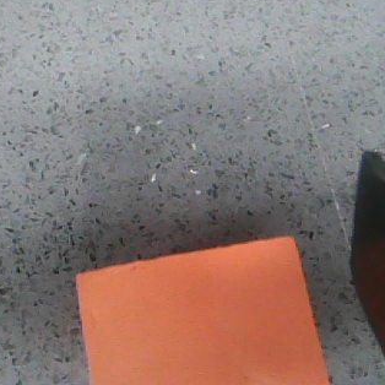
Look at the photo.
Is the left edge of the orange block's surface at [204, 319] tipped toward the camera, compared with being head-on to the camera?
yes
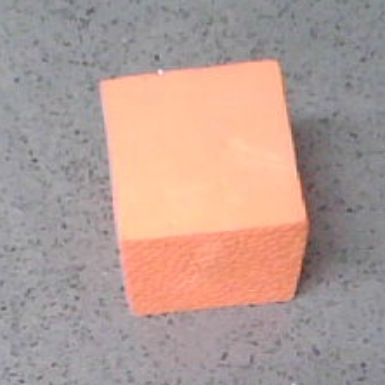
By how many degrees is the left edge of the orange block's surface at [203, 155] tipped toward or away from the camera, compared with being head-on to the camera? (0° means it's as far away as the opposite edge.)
toward the camera by 1°
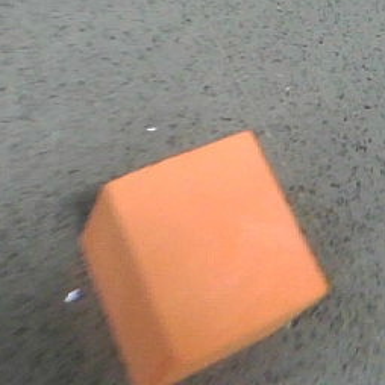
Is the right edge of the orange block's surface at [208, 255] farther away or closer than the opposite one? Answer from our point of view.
farther away
